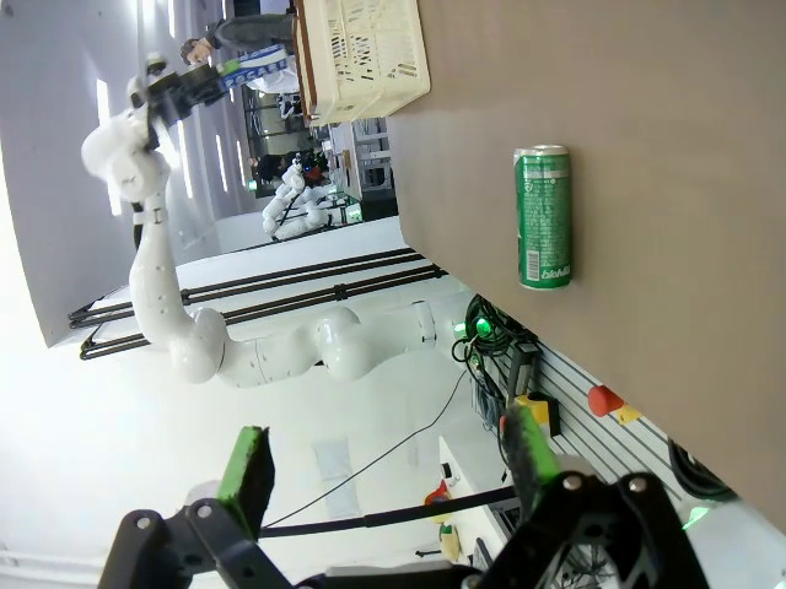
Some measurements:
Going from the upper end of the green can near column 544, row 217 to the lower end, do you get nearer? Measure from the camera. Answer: no
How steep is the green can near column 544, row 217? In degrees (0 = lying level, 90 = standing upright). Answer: 1 deg
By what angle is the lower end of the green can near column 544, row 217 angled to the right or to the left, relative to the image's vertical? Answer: 4 deg to the right
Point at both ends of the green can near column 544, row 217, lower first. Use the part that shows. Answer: column 547, row 288 and column 538, row 145
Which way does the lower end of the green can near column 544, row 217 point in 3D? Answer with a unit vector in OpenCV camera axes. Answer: [0.14, 0.93, 0.32]
